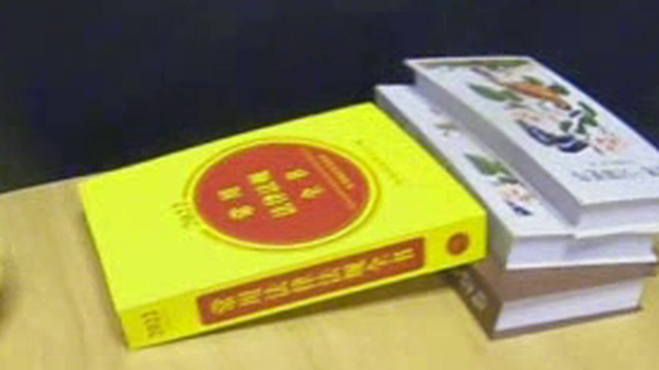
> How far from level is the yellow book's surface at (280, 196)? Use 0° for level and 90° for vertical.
7 degrees
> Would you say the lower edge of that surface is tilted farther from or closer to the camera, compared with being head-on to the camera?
closer to the camera
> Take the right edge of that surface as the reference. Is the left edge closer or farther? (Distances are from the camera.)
farther
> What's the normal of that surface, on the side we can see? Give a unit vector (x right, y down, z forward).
[-0.09, -0.83, -0.56]
